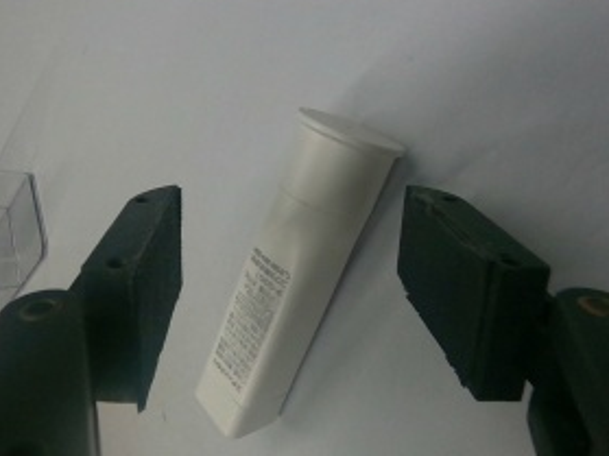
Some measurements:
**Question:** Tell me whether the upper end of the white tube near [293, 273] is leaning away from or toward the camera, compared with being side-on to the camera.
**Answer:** Toward

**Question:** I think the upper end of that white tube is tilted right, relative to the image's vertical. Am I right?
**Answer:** Yes

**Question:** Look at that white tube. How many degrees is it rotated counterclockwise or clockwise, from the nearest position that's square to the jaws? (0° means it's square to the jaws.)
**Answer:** Clockwise by 21 deg

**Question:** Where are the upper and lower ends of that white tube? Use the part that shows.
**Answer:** [360, 124] and [220, 433]

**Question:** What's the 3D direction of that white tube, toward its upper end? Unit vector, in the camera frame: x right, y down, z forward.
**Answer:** x=0.39, y=-0.87, z=-0.29

